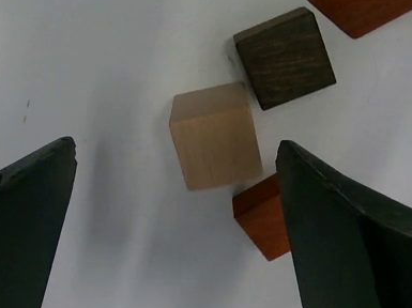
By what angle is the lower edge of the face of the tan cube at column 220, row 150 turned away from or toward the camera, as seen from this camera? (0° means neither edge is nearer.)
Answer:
away by 26 degrees
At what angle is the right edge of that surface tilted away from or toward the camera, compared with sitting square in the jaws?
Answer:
toward by 2 degrees
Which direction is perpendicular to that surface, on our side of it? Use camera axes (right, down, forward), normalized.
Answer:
[0.00, 0.45, -0.89]
